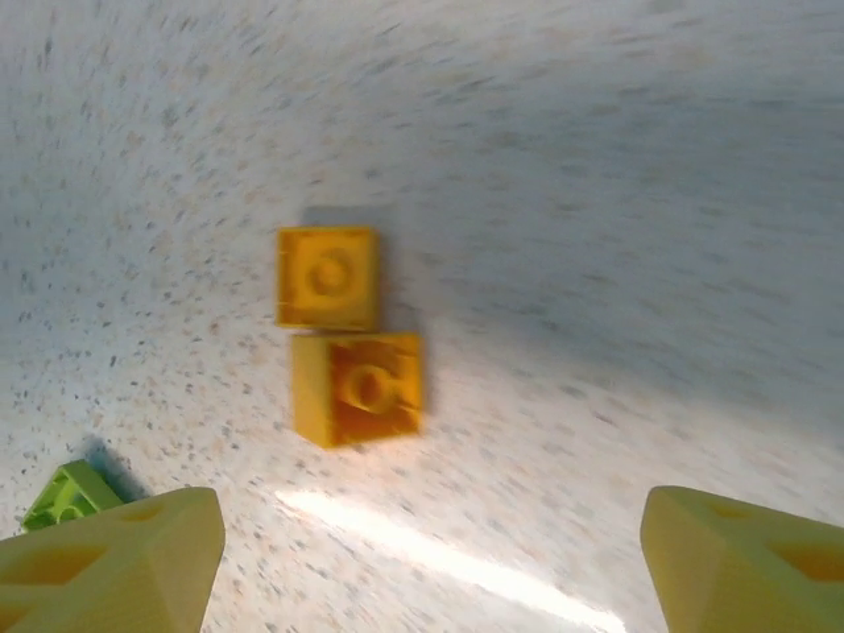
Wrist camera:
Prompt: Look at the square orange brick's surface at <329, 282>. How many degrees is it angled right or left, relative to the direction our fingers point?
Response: left by 16°

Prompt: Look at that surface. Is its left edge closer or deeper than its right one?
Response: deeper

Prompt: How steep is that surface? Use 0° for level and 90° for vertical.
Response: 4°

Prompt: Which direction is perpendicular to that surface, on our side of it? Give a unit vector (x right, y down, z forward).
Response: [-0.26, -0.05, -0.96]

